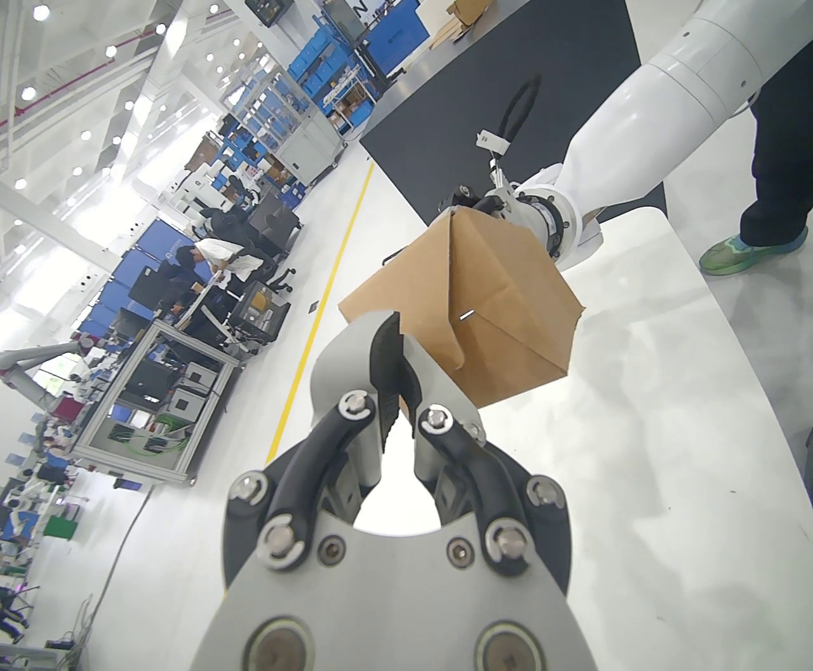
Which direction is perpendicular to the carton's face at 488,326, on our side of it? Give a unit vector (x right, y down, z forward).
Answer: x=-0.38, y=0.26, z=-0.89
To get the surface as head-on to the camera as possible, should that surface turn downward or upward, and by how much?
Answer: Turn it up by 14°
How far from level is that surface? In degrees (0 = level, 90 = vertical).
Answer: 48°
